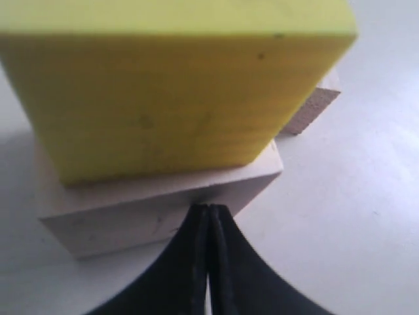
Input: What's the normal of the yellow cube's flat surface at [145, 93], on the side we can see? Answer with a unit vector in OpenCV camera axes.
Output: [0.21, 0.90, -0.39]
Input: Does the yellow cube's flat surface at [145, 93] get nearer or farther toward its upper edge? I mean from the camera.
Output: Nearer.
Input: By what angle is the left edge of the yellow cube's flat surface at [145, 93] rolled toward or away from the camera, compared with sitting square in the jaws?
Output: Toward the camera by 12°.
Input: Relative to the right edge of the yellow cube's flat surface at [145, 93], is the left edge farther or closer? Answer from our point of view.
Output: Closer.
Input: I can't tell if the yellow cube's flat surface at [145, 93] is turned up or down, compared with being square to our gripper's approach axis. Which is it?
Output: Down.
